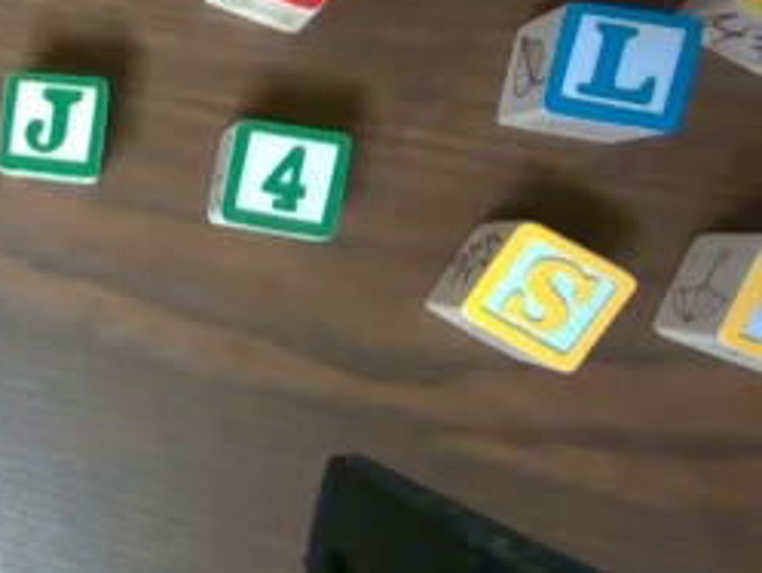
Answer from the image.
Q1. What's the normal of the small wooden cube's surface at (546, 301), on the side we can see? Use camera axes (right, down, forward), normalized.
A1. (0.26, 0.07, -0.96)

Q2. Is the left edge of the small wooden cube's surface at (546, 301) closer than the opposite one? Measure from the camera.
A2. Yes.

